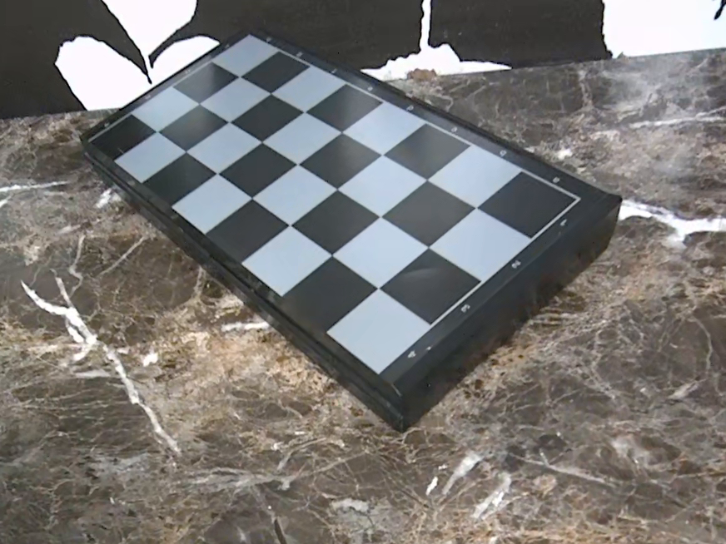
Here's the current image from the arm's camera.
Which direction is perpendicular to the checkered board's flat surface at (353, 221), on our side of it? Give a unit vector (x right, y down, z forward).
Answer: x=-0.09, y=-0.75, z=-0.66
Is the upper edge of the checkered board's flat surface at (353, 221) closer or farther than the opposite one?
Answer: farther
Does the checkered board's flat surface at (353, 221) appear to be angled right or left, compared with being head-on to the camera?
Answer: left
